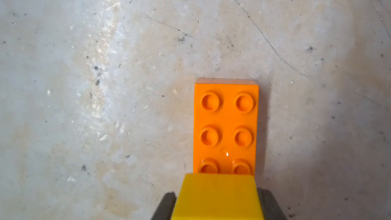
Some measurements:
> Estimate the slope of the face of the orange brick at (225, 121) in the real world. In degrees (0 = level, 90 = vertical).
1°.
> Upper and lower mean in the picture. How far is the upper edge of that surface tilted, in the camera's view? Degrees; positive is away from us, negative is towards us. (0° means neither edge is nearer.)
-16
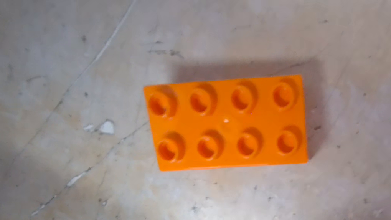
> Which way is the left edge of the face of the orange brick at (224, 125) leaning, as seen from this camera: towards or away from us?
Away from us.
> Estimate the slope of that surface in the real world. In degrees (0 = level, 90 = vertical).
2°.
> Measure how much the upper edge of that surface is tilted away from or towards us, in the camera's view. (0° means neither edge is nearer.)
Away from us by 5°.
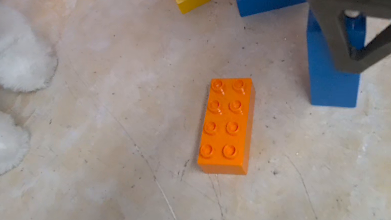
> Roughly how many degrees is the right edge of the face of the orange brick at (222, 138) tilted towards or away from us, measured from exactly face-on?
Towards us by 14°.
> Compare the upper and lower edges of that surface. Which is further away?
The upper edge.
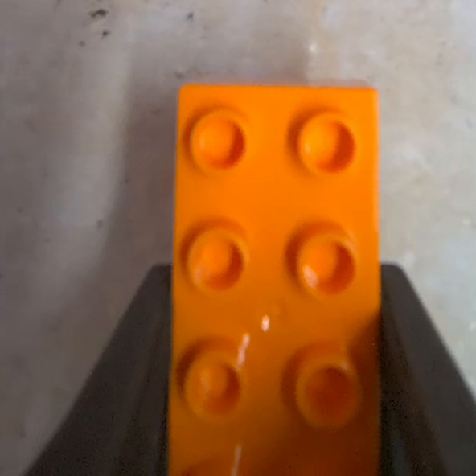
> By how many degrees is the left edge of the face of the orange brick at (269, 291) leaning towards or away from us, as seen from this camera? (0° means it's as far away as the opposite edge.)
Away from us by 2°.
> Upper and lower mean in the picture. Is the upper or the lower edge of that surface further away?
The lower edge.
